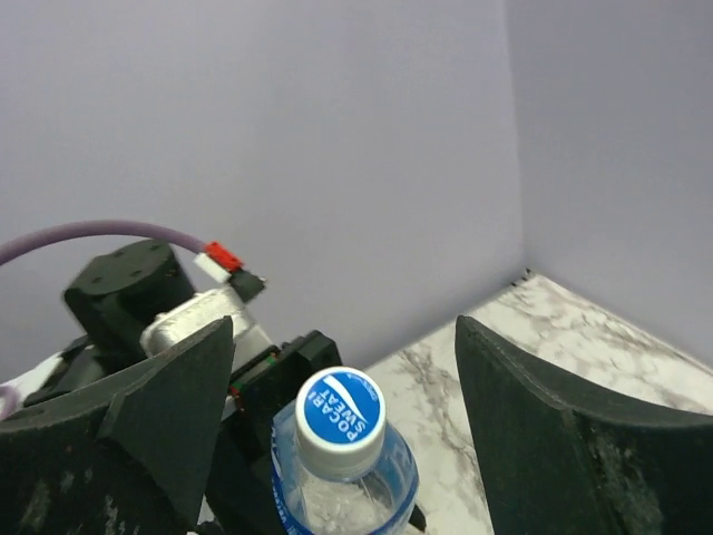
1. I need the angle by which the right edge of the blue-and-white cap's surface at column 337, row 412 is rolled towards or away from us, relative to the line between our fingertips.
4 deg away
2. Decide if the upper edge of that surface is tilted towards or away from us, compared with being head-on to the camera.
away
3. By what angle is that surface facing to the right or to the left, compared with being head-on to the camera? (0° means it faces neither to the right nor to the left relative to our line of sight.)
0 deg
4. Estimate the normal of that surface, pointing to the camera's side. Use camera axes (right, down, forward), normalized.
(0.04, -0.56, -0.83)
